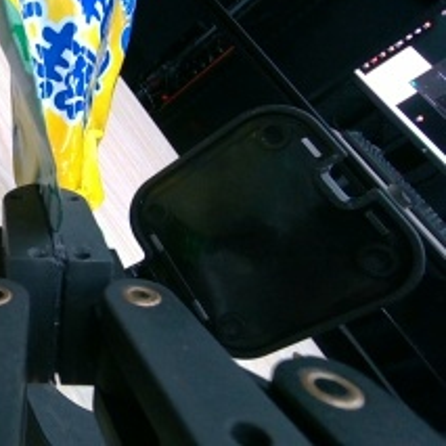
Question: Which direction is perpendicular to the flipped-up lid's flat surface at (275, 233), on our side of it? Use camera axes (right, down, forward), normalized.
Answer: [-0.21, 0.02, -0.98]

